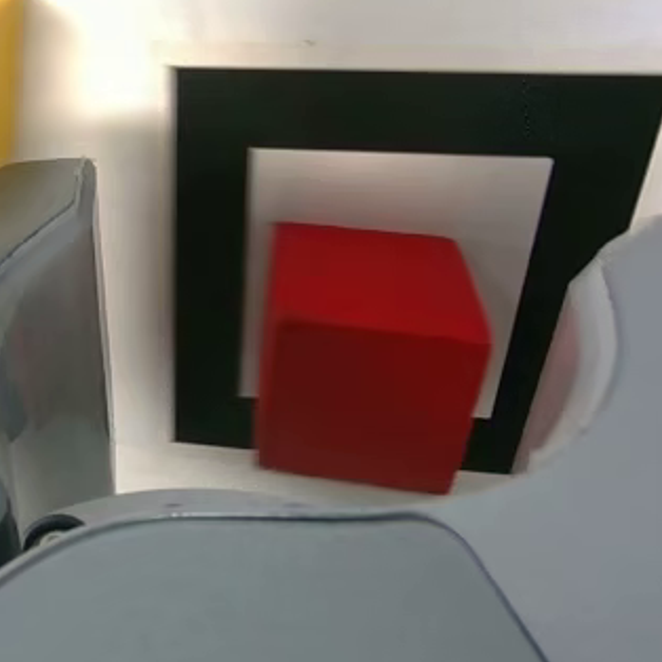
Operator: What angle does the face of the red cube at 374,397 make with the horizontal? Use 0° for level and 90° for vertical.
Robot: 2°.
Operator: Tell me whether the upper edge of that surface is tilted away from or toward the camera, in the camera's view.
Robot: Toward.
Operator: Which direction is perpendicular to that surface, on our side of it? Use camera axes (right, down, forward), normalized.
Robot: [0.00, 0.57, -0.82]
